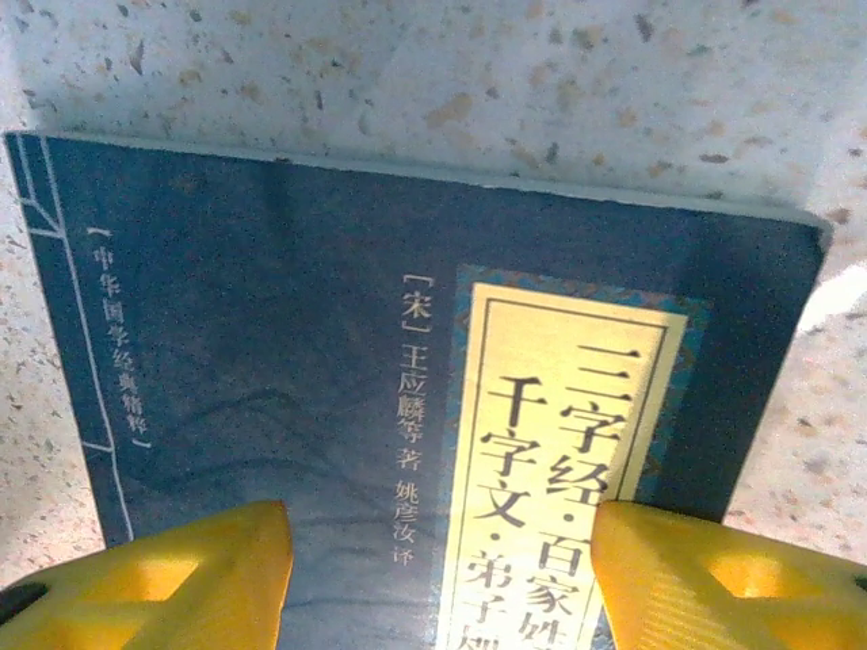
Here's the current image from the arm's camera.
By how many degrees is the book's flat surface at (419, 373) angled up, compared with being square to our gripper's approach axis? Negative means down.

3

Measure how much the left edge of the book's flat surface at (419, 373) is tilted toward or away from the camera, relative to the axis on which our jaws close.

Away by 14°

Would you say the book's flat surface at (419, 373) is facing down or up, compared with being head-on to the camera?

Down

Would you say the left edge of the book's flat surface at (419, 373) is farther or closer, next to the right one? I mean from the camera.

Farther

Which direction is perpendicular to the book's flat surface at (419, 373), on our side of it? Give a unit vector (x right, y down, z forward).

[-0.24, 0.38, -0.89]

